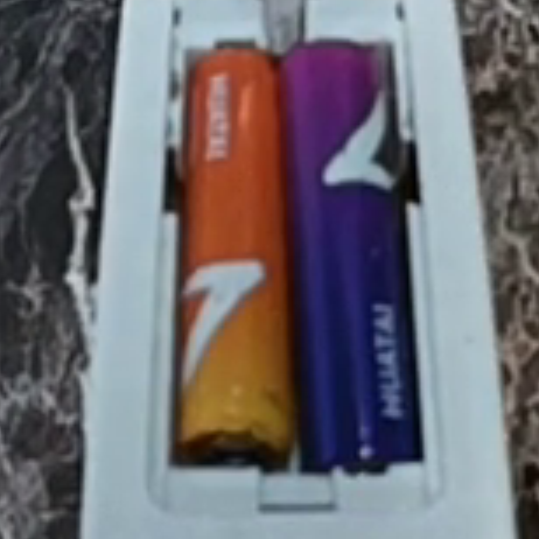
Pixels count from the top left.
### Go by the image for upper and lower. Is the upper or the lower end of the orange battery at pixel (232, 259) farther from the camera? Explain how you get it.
Ends: lower (237, 468); upper (229, 50)
Axis, upper to lower (right, down, forward): [0.03, 0.85, -0.52]
Result: upper

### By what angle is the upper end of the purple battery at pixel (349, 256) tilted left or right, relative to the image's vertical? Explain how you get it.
Ends: upper (340, 41); lower (357, 471)
Result: 2 degrees left

